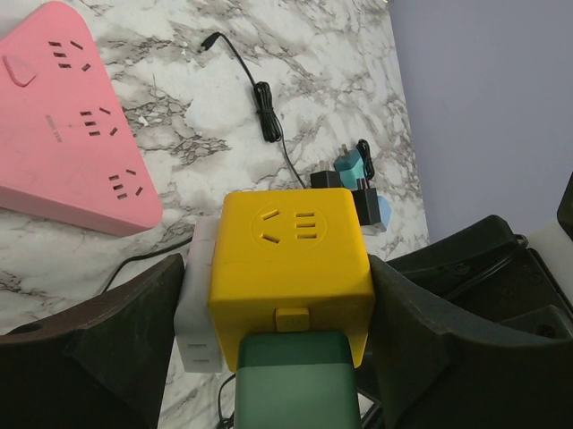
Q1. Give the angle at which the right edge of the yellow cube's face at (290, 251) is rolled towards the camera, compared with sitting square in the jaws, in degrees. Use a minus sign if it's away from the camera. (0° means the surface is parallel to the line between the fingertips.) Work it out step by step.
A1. Normal (right, down, forward): (-0.03, -0.73, -0.68)
Line between the fingertips: (1.00, 0.00, -0.01)
Result: 1

